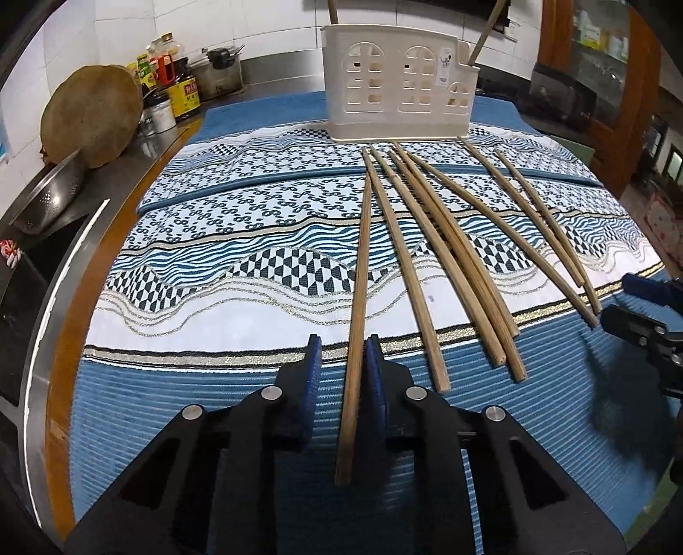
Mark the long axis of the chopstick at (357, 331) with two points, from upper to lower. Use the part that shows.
(368, 173) and (341, 485)

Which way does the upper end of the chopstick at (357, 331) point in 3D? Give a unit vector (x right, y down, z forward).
[0.11, -0.79, 0.61]

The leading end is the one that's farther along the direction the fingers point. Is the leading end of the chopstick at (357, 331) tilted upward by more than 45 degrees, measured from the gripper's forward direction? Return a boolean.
False

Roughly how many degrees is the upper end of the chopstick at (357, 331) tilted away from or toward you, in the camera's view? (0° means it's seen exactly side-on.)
Away from me by 39 degrees

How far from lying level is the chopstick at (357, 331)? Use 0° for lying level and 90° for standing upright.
1 degree

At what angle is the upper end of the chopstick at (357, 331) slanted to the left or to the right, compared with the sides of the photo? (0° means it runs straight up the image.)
To the right by 5 degrees

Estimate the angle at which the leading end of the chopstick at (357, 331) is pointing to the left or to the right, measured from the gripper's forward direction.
To the right by 7 degrees

